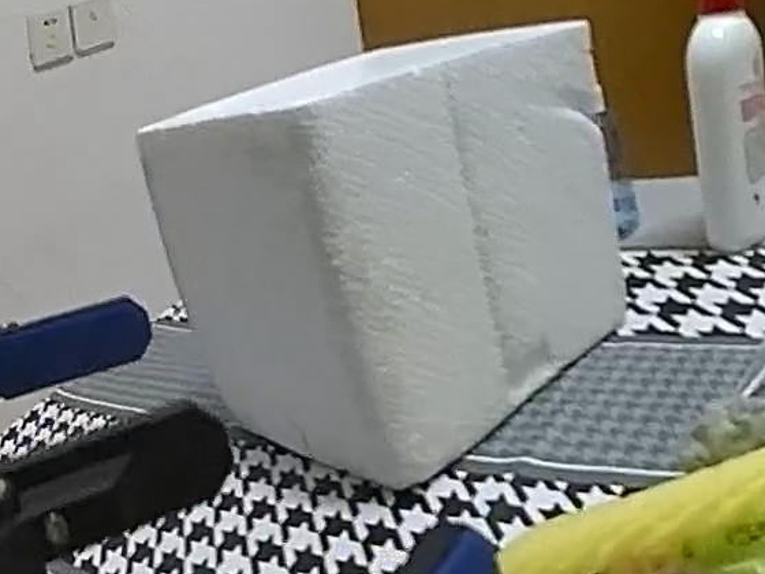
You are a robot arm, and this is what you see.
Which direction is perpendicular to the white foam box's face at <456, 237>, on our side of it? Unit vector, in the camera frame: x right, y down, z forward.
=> (0.61, 0.09, -0.78)
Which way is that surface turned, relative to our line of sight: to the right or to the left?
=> right
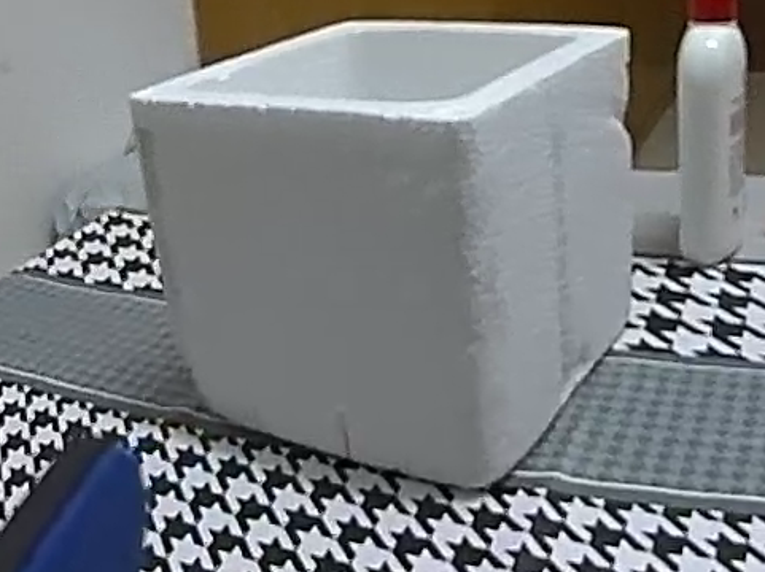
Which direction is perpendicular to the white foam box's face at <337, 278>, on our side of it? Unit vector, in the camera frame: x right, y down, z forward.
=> (-0.52, 0.40, -0.75)
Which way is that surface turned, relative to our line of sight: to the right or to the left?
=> left
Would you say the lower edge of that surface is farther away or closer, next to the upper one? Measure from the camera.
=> farther away
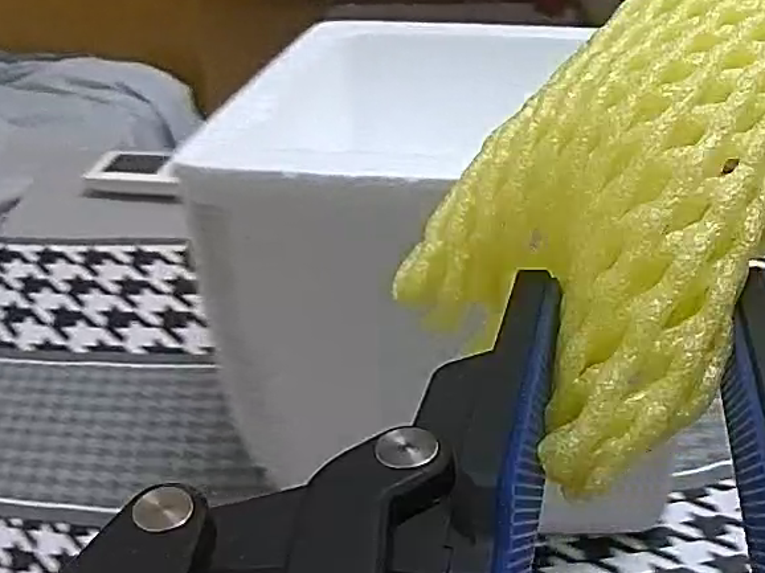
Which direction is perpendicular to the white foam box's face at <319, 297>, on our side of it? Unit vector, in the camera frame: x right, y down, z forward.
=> (-0.11, 0.55, -0.83)
